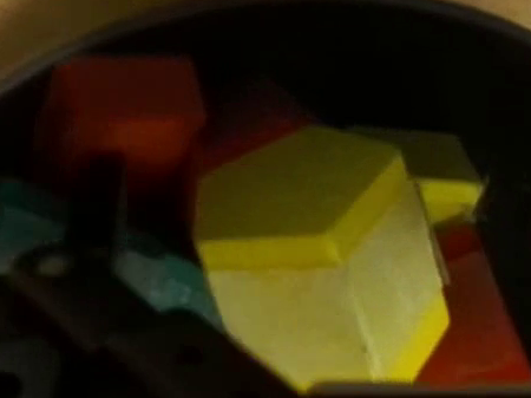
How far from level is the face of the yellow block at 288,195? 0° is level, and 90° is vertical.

84 degrees

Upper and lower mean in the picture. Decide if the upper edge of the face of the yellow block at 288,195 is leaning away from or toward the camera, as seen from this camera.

Away from the camera

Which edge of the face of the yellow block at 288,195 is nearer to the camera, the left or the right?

The right edge

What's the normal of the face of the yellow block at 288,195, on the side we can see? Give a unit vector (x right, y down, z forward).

x=-0.16, y=-0.80, z=-0.57

